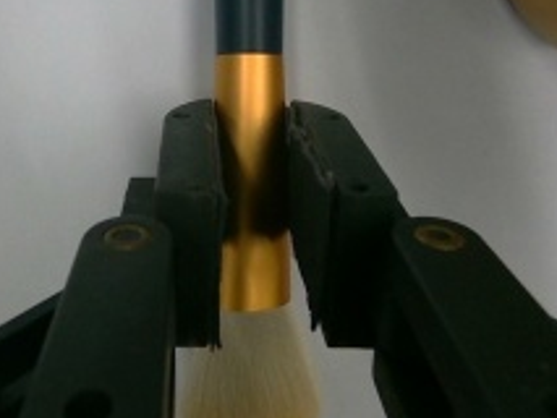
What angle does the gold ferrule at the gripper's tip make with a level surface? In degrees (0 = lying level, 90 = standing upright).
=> 2°
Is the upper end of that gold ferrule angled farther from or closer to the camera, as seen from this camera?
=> closer
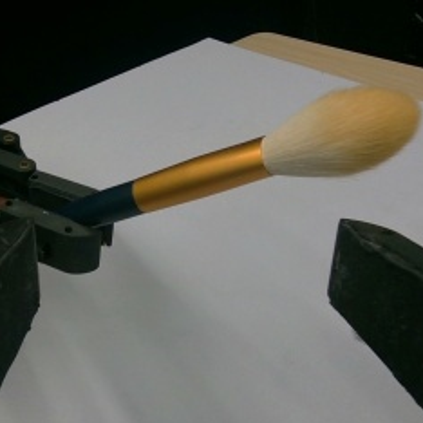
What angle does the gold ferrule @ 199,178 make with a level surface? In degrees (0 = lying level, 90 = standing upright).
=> 21°
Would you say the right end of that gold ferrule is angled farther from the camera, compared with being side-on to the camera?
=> no
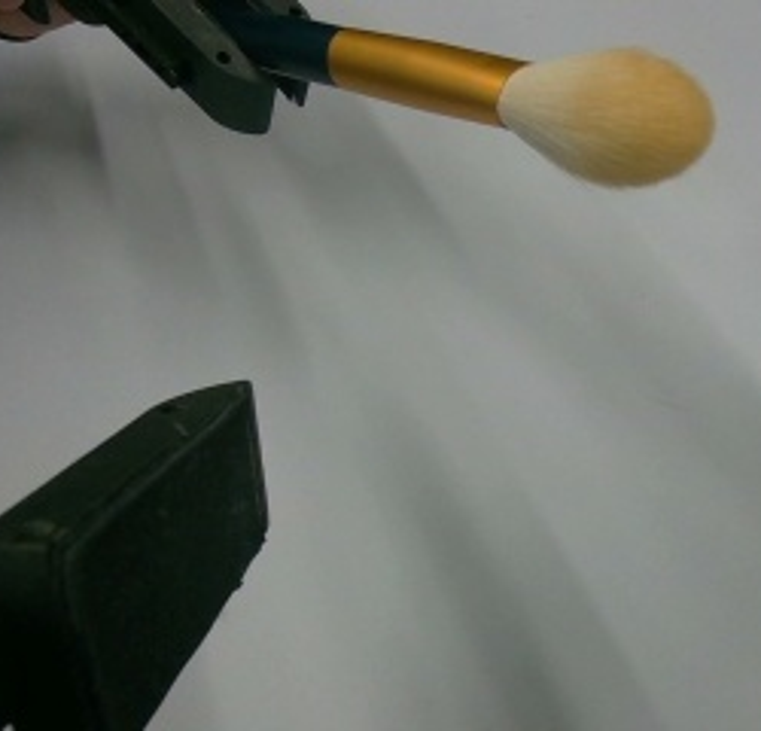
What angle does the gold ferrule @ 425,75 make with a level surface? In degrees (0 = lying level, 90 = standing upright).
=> 8°
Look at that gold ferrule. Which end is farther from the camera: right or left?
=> left
